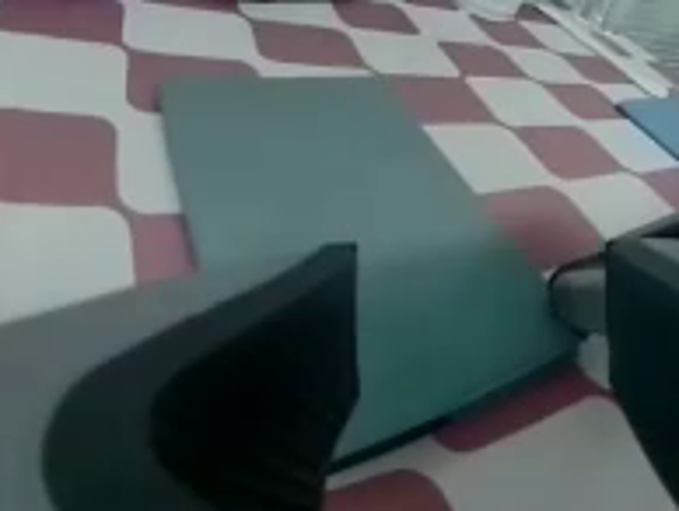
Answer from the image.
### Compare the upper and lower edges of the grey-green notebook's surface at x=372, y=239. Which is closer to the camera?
lower

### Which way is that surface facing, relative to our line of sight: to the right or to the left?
right

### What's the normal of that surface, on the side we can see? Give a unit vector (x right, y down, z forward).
x=0.22, y=-0.64, z=-0.74

